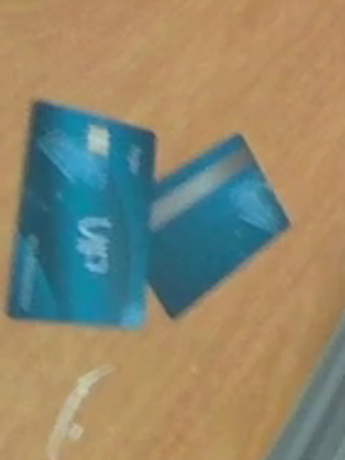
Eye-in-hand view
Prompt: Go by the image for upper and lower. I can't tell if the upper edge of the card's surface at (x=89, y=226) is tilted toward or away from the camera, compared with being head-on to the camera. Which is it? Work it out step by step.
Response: Normal (right, down, forward): [0.67, -0.23, -0.71]
Result: Away.

